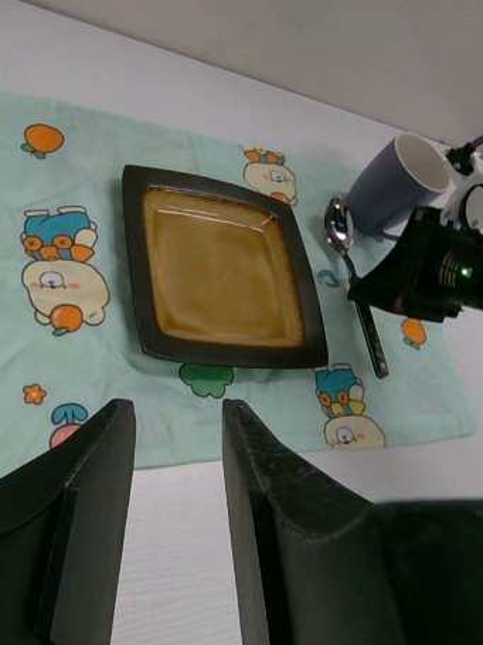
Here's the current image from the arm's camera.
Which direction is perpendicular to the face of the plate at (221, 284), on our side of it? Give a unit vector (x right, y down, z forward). x=0.51, y=-0.44, z=-0.74
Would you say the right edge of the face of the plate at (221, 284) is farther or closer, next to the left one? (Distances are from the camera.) Farther.
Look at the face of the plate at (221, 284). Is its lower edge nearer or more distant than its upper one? Nearer.
